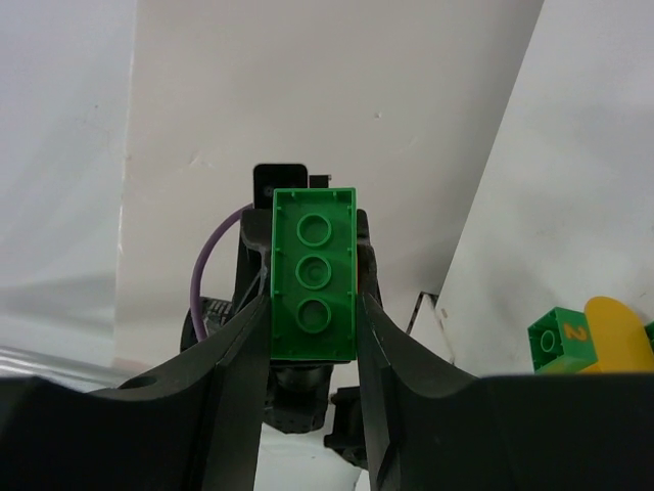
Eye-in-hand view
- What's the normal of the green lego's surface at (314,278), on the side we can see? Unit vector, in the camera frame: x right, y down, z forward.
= x=-0.05, y=-0.28, z=-0.96
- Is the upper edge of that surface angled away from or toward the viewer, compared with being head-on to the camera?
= away
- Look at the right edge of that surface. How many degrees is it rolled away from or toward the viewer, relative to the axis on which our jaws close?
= 2 degrees toward
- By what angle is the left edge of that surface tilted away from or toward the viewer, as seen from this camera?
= 5 degrees away
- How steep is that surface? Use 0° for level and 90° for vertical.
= 81 degrees
